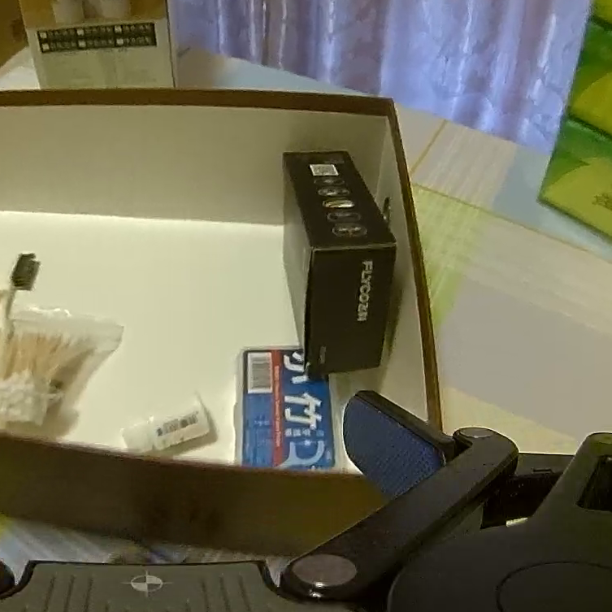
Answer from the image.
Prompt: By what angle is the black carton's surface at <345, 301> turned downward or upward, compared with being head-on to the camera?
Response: down by 35 degrees

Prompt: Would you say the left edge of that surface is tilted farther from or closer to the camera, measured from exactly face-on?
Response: closer

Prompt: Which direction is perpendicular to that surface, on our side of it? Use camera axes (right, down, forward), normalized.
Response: [0.14, 0.57, -0.81]

